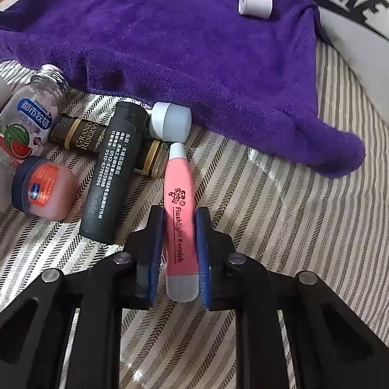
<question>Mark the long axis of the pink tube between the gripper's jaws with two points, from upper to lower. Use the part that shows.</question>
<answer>column 175, row 143 and column 183, row 302</answer>
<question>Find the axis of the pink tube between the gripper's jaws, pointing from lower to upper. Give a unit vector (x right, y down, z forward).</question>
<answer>(-0.07, -0.93, 0.36)</answer>
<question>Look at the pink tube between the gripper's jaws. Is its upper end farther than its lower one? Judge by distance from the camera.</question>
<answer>Yep</answer>
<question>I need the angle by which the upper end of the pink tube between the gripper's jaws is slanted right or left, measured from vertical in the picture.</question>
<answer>Left by 3°</answer>
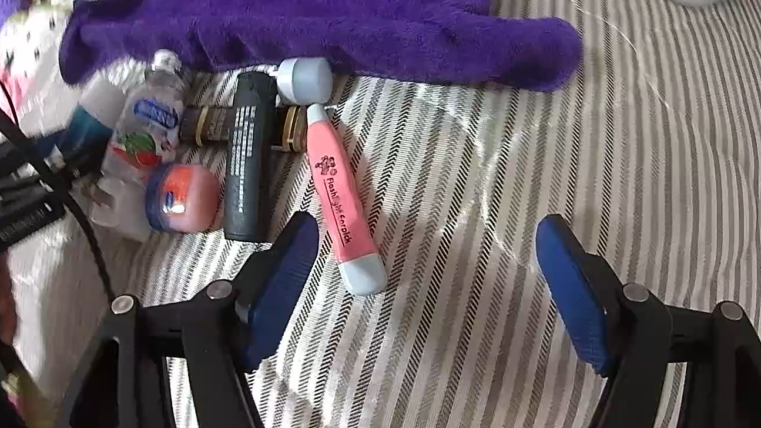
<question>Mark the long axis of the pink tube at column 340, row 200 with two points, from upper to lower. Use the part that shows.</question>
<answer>column 313, row 105 and column 372, row 294</answer>
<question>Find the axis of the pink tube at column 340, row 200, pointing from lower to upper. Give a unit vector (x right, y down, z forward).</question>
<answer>(-0.32, -0.90, 0.30)</answer>
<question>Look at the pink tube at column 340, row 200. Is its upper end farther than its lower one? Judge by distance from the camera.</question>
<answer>Yep</answer>
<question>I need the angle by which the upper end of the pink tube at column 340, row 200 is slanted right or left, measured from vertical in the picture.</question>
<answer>Left by 17°</answer>
